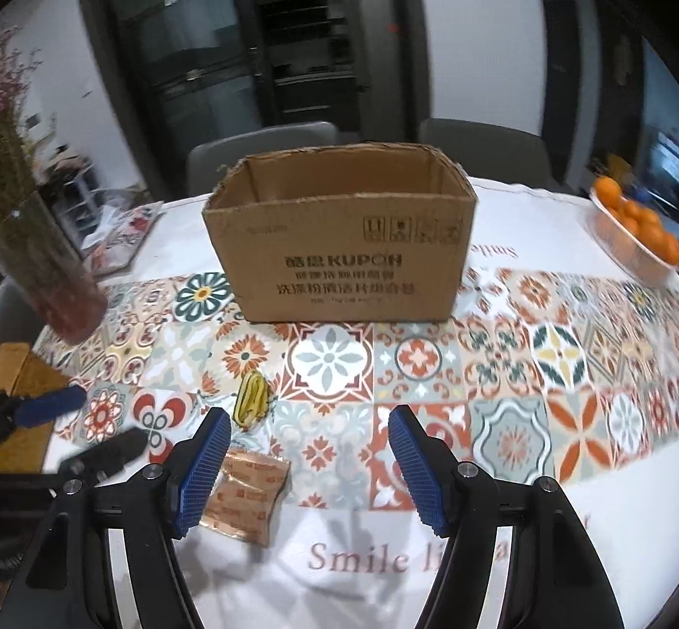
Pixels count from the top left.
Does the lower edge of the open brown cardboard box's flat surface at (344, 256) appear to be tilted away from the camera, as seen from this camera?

Yes

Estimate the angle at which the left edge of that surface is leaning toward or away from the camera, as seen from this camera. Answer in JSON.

{"direction": "away", "degrees": 2}

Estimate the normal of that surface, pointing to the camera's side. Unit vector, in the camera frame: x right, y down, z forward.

(-0.05, 0.76, -0.64)

